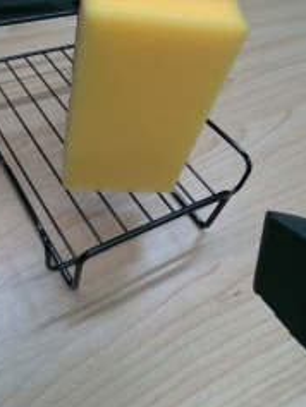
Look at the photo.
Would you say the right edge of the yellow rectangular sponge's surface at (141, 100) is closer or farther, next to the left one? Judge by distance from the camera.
farther
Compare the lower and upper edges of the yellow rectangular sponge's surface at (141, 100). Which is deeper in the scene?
lower
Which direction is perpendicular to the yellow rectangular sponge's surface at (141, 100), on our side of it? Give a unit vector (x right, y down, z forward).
(0.17, 0.78, -0.61)
